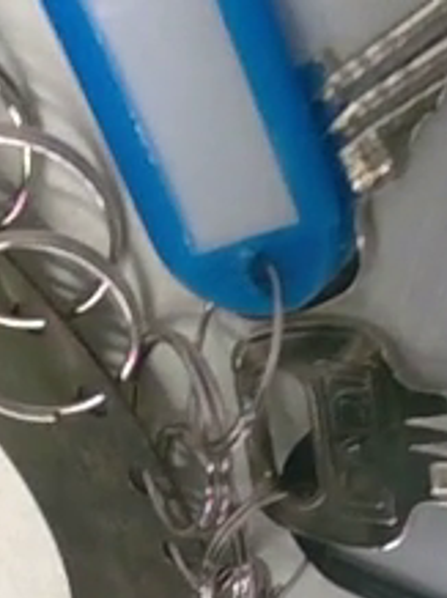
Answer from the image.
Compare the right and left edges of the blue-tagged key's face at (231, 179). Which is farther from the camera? left
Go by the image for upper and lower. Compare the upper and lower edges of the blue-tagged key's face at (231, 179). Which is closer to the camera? upper
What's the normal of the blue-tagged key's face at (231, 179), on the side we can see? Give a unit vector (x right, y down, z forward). [-0.52, 0.45, -0.73]
